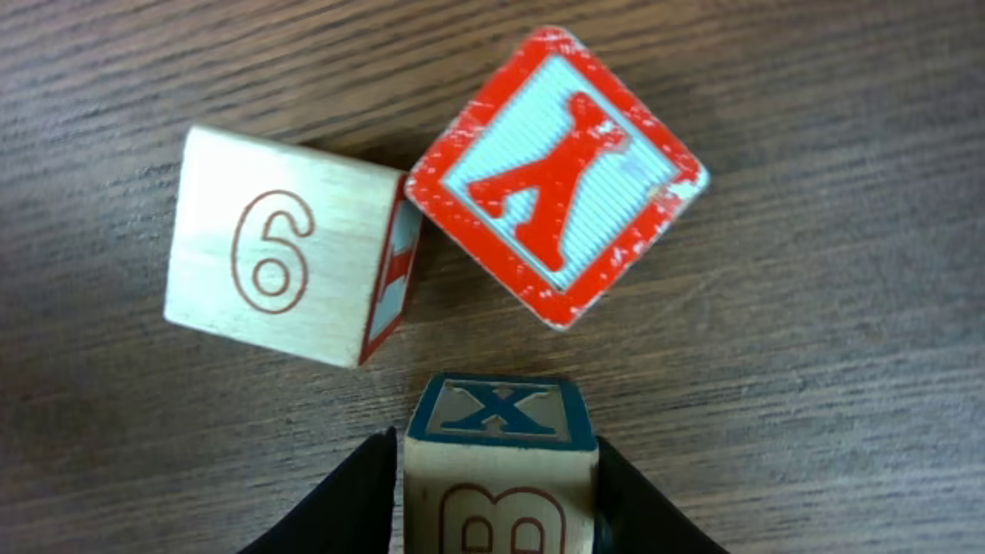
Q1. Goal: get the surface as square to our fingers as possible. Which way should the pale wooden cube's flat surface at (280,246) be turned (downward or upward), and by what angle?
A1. Turn it 16° downward.

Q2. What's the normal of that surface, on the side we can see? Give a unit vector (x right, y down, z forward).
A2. x=-0.05, y=0.16, z=-0.99

